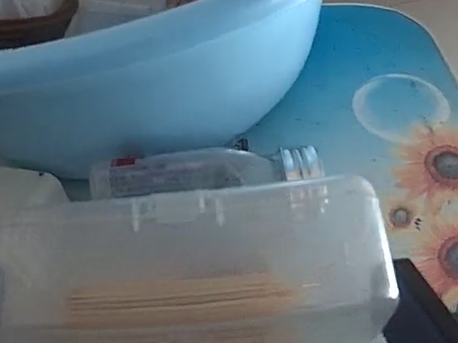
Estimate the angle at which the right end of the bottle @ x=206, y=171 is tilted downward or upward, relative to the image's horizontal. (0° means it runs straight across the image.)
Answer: 4° up
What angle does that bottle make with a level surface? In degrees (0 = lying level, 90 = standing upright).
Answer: 5°
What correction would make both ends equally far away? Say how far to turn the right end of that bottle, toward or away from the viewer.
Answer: 0°
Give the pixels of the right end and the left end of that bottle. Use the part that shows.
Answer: x=322, y=163 and x=89, y=178
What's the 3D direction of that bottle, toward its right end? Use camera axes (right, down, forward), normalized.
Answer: [1.00, -0.07, 0.04]
